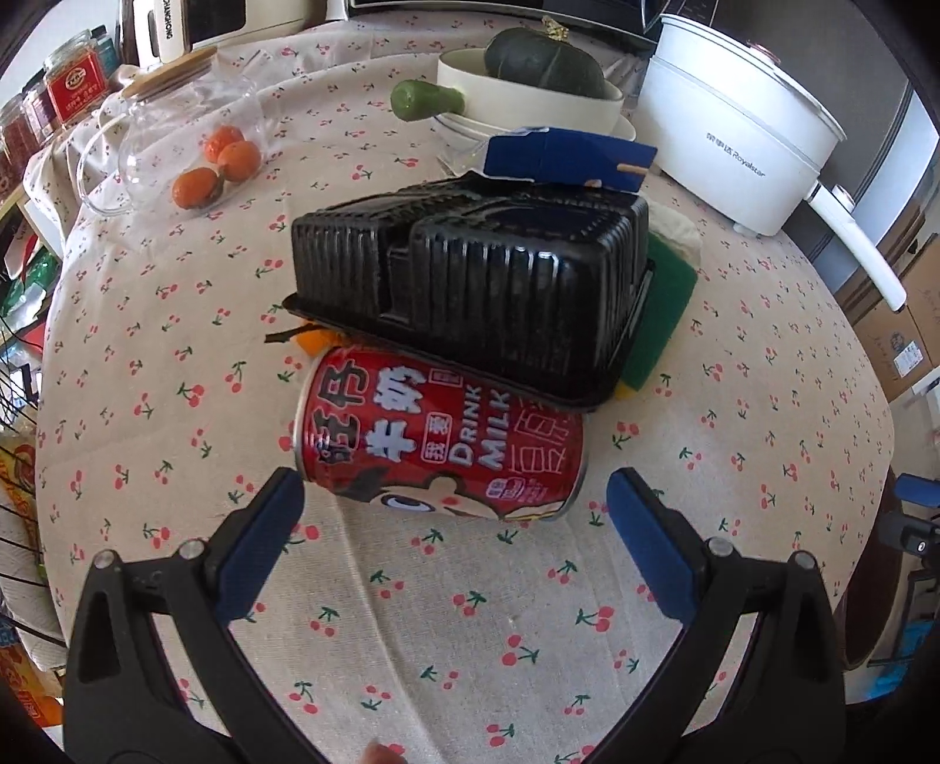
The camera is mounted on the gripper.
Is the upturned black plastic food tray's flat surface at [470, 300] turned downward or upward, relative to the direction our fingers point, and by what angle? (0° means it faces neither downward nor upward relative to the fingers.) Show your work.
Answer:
Normal (right, down, forward): x=-0.49, y=0.44, z=-0.76
Fingers: x=-0.05, y=-0.30, z=0.95
Result: downward by 14°
